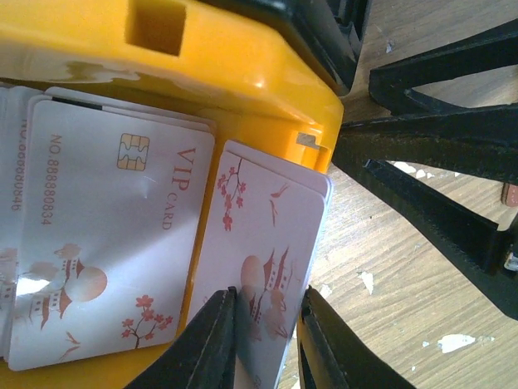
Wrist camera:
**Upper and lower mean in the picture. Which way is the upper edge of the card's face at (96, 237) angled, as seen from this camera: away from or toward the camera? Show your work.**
Normal (right, down, forward): (0.48, 0.28, -0.83)
Result: Toward the camera.

